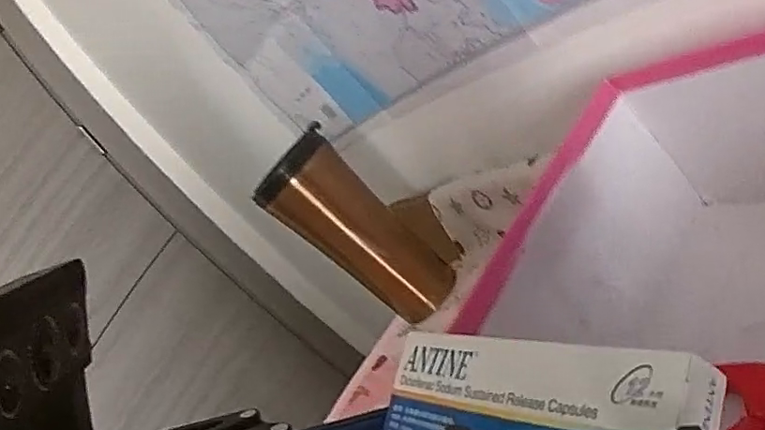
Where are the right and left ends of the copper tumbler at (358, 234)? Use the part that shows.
(437, 308) and (281, 158)
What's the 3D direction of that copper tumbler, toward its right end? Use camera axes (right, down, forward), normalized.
(0.68, 0.67, 0.29)
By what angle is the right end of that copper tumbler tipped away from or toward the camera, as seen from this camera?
17° away from the camera
